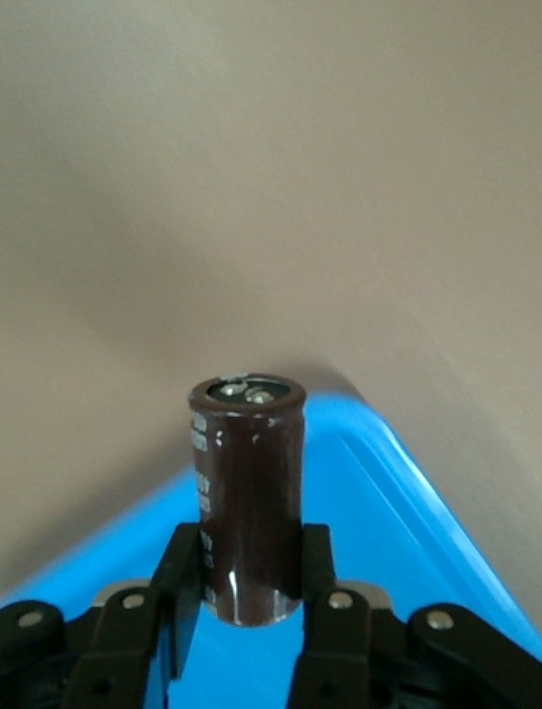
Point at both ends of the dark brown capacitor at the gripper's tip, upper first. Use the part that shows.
<243, 374> and <256, 625>

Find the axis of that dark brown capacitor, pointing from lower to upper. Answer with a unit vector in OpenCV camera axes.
(-0.04, -0.98, -0.22)

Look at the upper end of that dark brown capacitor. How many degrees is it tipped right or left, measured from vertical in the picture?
3 degrees left

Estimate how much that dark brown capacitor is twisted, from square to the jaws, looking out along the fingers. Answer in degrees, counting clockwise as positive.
-1

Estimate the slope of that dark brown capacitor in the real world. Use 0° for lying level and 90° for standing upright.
3 degrees

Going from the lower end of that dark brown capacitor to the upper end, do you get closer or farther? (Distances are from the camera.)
Closer

